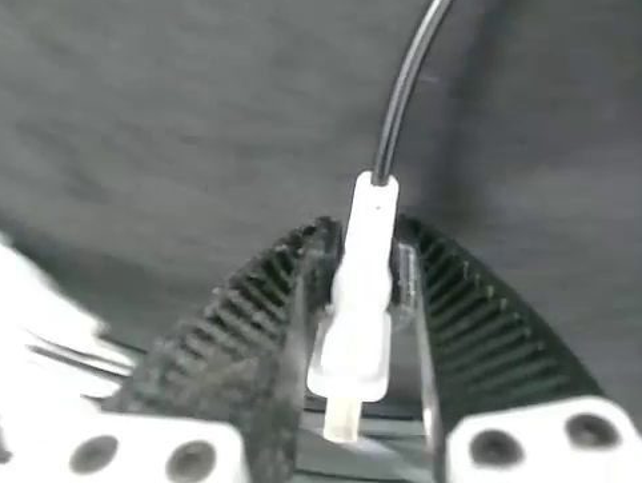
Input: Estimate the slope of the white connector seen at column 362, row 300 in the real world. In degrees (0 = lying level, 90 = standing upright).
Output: 49 degrees
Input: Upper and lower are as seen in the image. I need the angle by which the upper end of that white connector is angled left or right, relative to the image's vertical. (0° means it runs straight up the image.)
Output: Right by 8 degrees
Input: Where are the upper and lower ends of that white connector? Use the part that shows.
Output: column 380, row 174 and column 342, row 442
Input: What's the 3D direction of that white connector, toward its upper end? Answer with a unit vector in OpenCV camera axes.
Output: [0.16, -0.98, 0.15]
